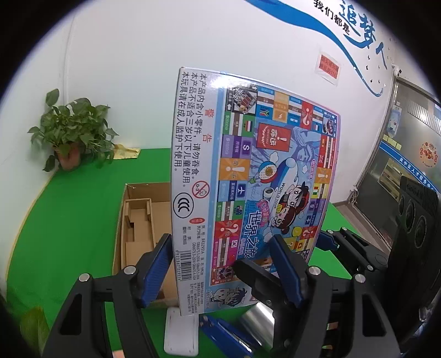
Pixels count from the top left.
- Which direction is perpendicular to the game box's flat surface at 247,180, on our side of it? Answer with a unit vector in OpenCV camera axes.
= [0.28, 0.21, -0.94]
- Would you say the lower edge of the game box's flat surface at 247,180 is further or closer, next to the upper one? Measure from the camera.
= Further
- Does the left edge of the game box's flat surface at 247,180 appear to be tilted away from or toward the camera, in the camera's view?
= Toward the camera
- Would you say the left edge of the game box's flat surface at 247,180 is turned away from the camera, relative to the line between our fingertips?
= No
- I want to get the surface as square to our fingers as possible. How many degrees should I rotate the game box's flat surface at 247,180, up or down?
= Turn it 1 deg up
